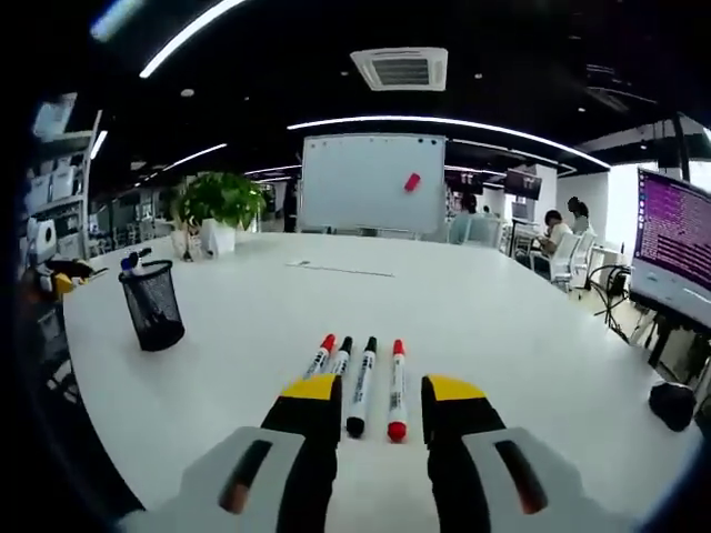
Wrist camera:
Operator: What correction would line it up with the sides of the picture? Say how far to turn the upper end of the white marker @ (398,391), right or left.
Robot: Turn it left by 2 degrees.
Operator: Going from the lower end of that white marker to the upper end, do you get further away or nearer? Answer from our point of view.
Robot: Further away.
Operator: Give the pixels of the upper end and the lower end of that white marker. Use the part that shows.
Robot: (399,340) and (396,441)
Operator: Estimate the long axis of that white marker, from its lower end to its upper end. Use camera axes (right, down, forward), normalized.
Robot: x=0.17, y=-0.27, z=0.95
